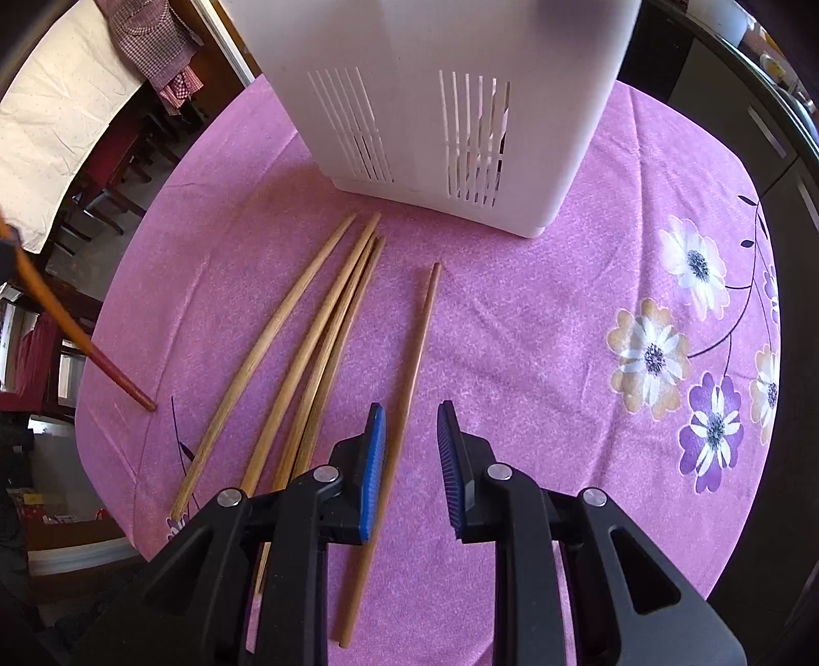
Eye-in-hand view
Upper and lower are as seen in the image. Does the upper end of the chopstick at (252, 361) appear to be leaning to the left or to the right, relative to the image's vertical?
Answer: right
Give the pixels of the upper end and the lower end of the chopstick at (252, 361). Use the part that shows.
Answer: (355, 213) and (174, 521)
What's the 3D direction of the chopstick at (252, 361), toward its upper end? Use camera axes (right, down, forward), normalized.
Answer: [0.55, -0.83, 0.12]
